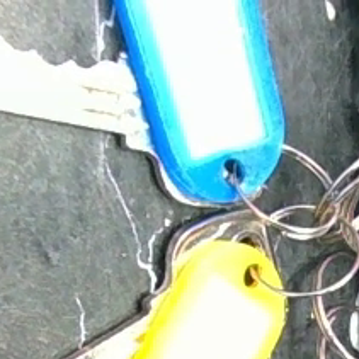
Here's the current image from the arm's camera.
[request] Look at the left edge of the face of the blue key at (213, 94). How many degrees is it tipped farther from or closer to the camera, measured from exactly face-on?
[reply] Closer to the camera by 36°.
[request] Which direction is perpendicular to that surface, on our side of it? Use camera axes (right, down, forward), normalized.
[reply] x=0.55, y=-0.04, z=-0.83
